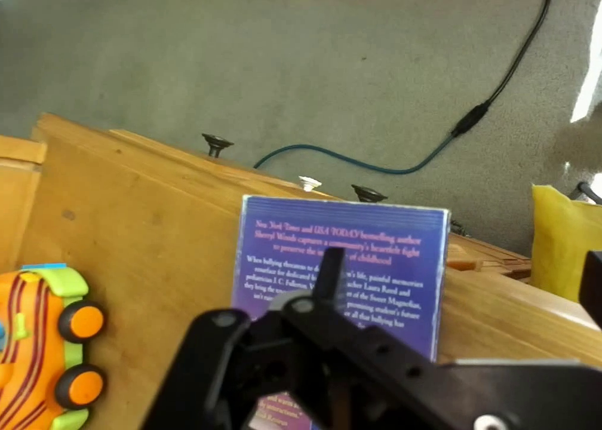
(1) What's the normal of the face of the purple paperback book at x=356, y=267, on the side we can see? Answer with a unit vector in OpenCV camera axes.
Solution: x=-0.58, y=-0.11, z=-0.81
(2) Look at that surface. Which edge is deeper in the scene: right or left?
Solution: the left edge
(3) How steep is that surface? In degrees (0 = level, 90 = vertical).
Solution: 2 deg
